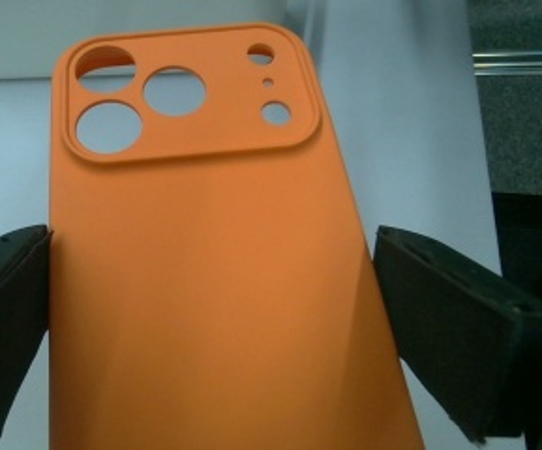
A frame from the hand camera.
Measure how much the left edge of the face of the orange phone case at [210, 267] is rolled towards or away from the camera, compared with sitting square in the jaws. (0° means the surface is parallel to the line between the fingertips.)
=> 1 deg away
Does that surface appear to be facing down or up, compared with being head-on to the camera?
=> up
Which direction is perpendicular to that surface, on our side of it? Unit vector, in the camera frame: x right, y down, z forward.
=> x=0.22, y=-0.34, z=-0.91
